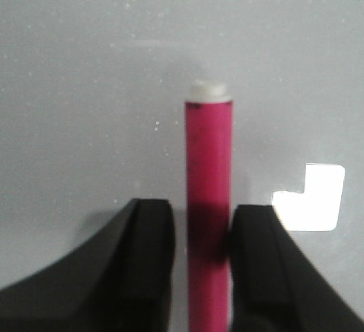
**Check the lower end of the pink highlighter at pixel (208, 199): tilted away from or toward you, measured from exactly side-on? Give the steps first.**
Ends: lower (205, 331); upper (210, 81)
Axis, upper to lower (right, down, forward): (0.01, 0.95, 0.32)
Result: away

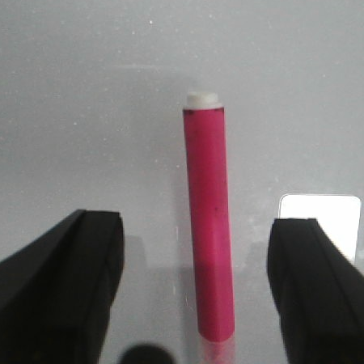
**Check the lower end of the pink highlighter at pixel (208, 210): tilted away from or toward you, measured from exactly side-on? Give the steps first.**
Ends: lower (217, 342); upper (201, 92)
Axis, upper to lower (right, down, forward): (0.08, 0.96, 0.25)
Result: away

